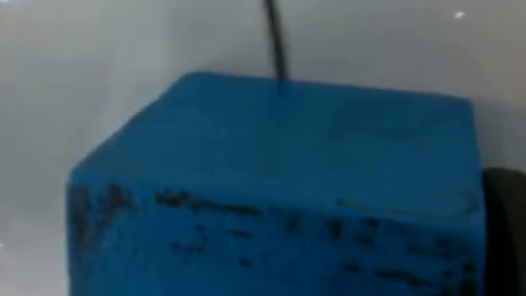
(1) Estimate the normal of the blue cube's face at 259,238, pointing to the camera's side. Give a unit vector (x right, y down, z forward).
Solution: [-0.25, 0.31, -0.92]
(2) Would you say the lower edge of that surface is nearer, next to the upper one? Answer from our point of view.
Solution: no
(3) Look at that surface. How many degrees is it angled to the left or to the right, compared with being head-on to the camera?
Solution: left by 16°
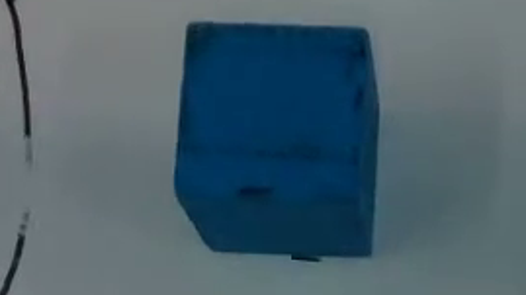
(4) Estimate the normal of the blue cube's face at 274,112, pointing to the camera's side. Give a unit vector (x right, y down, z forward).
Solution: [-0.16, -0.40, -0.90]
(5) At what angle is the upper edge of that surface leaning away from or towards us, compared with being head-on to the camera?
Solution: away by 26°
